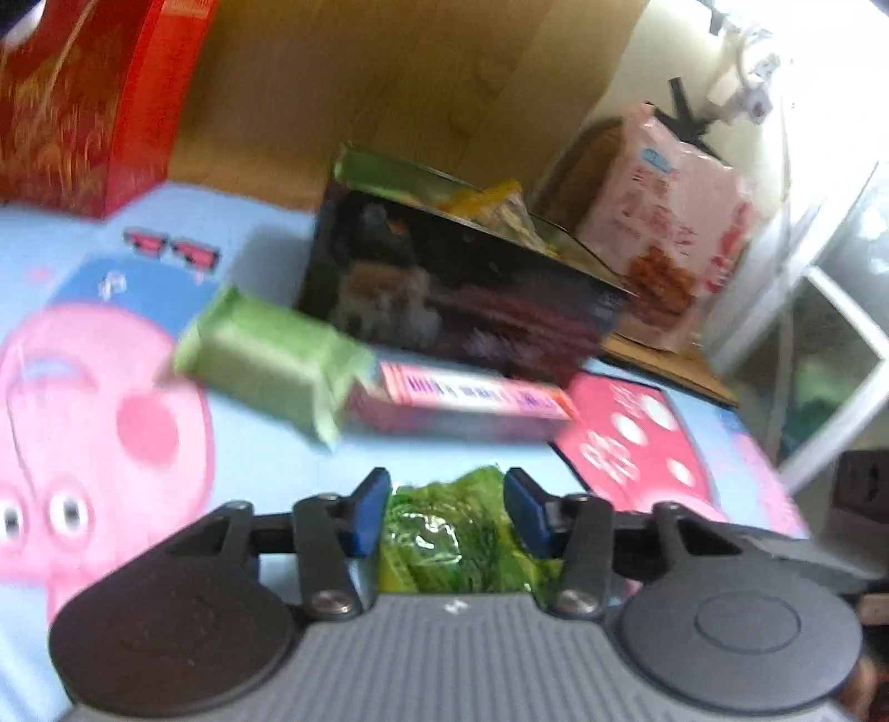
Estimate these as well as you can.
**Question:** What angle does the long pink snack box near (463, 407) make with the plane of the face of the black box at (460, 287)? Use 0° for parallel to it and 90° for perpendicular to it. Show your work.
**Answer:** Ends: right (577, 419); left (349, 393)
Axis, left to right (right, down, forward): (0.87, 0.15, 0.47)
Other normal: (0.20, 0.63, -0.75)
Result: 4°

